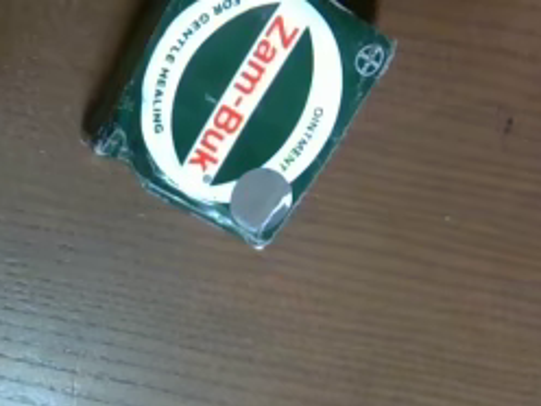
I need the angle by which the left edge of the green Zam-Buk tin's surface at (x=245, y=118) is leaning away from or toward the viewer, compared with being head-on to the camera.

14° toward

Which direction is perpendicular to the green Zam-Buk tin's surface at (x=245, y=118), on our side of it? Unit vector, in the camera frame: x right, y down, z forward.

[0.27, 0.23, -0.93]

